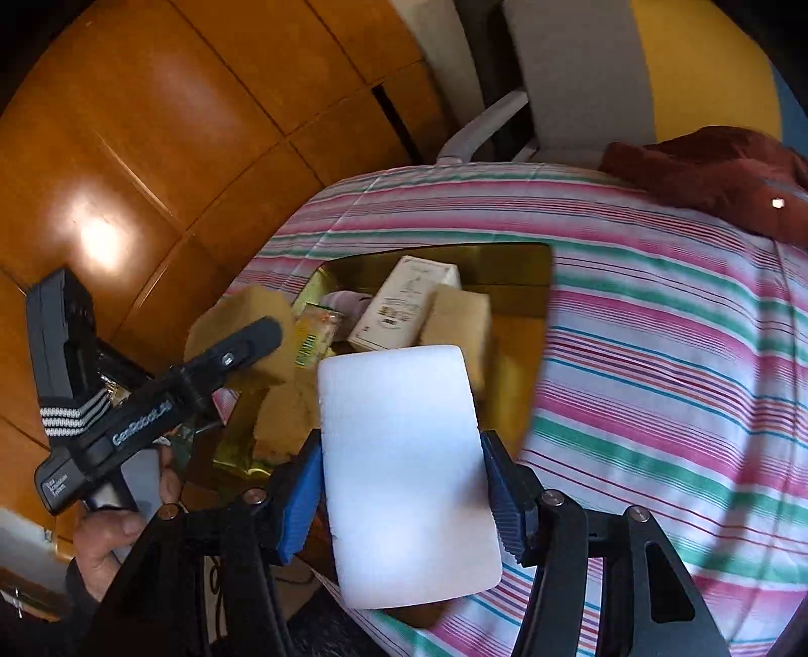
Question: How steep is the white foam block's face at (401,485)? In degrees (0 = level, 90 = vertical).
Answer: 30 degrees.

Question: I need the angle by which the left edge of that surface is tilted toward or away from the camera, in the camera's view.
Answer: Toward the camera by 2 degrees.

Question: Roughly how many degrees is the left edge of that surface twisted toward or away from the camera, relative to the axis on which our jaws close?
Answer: Toward the camera by 2 degrees.

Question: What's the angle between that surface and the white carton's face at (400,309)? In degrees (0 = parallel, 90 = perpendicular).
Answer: 22 degrees.

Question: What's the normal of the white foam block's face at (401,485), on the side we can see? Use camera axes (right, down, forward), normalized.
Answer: (0.03, -0.48, -0.88)

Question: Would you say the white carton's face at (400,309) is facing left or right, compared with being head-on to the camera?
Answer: Left.

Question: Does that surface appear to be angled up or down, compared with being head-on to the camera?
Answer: Up.

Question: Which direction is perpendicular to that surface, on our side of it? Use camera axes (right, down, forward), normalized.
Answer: (-0.32, -0.54, -0.78)

